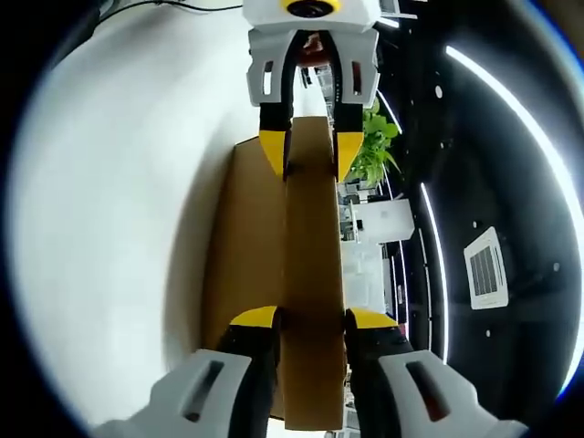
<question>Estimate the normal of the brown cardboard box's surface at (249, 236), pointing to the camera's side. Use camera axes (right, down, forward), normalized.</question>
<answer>x=-0.43, y=-0.44, z=-0.79</answer>
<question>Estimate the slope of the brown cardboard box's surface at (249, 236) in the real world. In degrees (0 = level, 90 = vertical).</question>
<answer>88 degrees</answer>
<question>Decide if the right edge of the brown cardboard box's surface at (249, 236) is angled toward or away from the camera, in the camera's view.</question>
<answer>Toward the camera</answer>
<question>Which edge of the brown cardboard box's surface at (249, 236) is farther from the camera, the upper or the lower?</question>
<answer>The upper edge</answer>
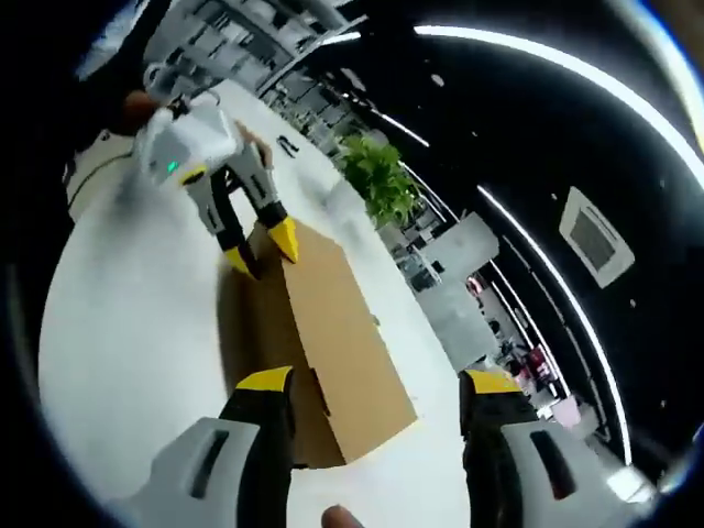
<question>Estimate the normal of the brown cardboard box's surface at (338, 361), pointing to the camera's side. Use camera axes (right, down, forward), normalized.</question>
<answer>x=0.75, y=-0.58, z=-0.30</answer>
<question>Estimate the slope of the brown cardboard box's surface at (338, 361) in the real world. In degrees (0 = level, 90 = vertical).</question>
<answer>1 degree</answer>
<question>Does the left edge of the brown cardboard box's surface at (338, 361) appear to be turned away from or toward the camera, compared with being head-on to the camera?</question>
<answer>Toward the camera</answer>
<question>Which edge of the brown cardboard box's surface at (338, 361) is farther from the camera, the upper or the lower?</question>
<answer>The upper edge</answer>
